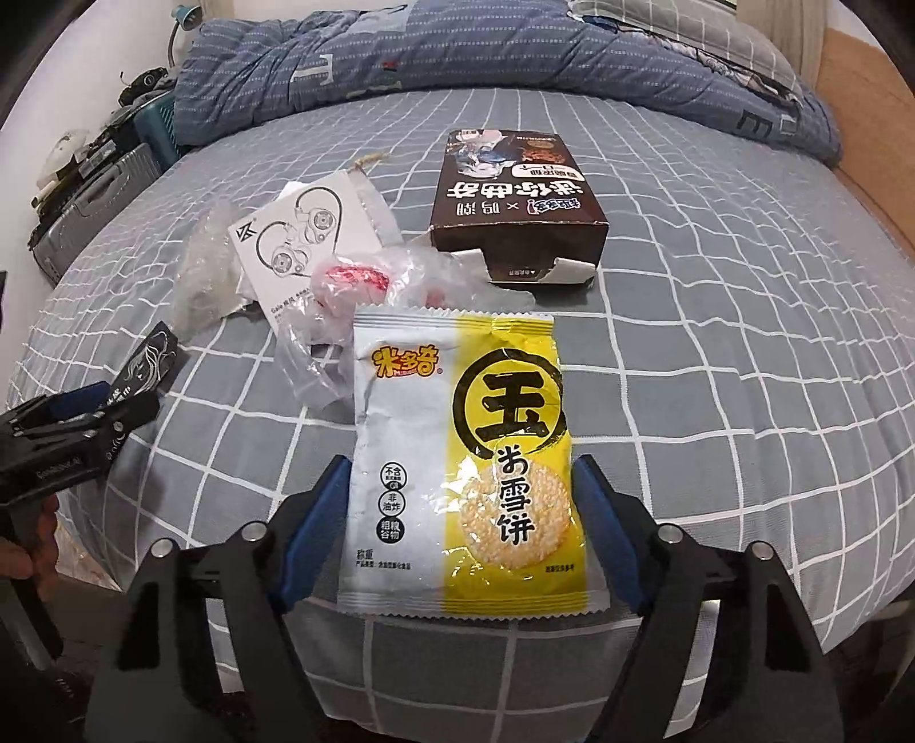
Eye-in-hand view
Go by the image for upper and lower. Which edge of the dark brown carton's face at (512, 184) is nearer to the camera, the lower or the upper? lower
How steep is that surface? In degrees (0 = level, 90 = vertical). 4 deg
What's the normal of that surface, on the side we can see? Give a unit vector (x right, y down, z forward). x=-0.11, y=-0.53, z=-0.84
